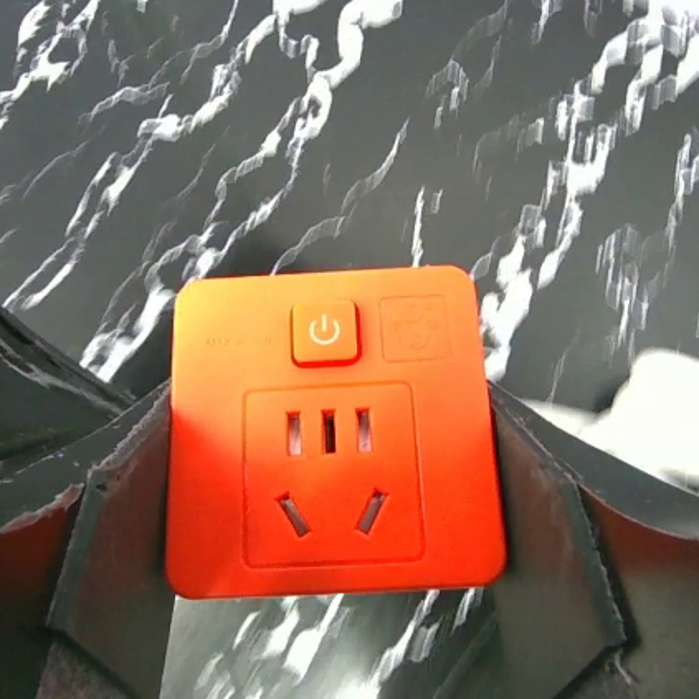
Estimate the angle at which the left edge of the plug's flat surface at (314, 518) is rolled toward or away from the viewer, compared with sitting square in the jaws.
Away from the viewer by 2 deg
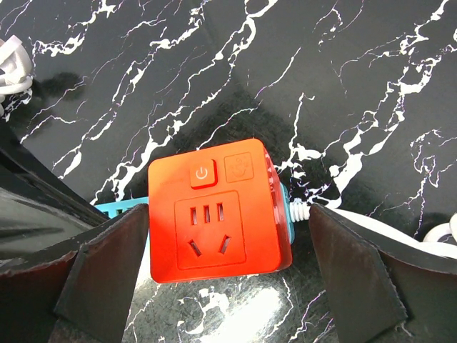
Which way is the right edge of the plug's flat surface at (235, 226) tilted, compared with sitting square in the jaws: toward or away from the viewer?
Toward the viewer
